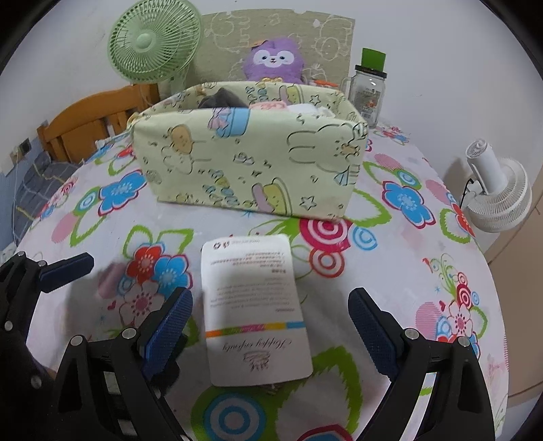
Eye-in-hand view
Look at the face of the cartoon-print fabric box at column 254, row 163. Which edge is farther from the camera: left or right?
The left edge.
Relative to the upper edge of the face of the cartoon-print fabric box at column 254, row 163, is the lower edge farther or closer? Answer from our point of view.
Farther.
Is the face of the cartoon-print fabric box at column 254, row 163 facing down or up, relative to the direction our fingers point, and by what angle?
Down by 36 degrees.
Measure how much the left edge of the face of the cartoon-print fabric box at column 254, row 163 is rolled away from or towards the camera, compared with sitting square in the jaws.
Away from the camera by 7 degrees.
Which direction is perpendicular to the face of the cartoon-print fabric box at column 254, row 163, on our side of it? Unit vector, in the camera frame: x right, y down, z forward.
(-0.12, 0.73, -0.67)
